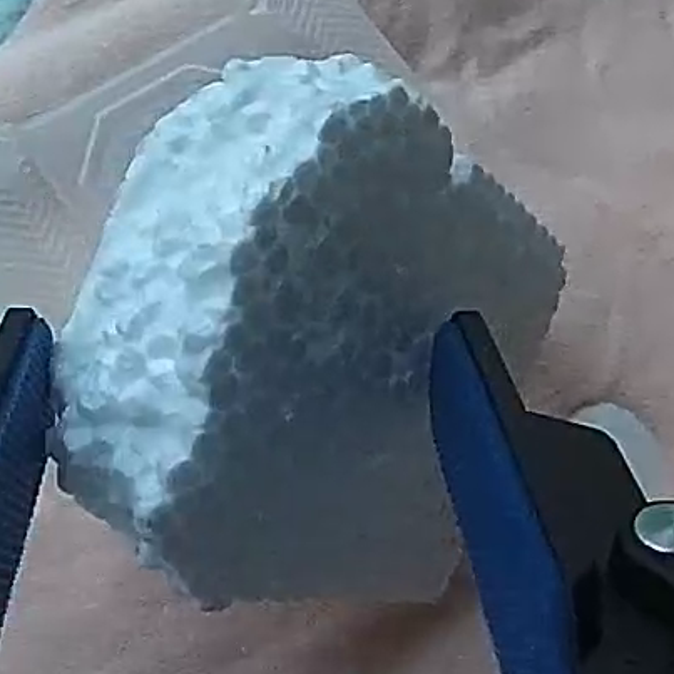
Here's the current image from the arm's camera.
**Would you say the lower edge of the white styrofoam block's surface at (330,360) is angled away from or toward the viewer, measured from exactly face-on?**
Away.

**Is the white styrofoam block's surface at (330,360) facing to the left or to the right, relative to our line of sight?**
Right.

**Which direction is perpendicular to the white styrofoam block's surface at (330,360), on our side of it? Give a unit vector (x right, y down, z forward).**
(0.68, 0.25, -0.69)

